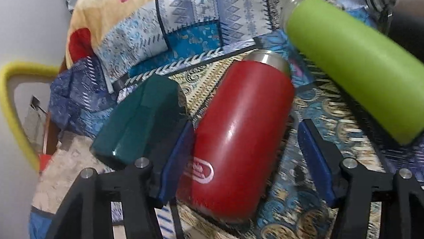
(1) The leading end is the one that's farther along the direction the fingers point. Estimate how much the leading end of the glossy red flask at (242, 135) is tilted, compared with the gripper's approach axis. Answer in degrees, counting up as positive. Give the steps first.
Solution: Ends: upper (271, 51); lower (211, 216)
Axis, lower to upper (right, down, forward): (0.39, -0.87, 0.32)
Fingers: (0.15, -0.48, 0.86)
Result: 38
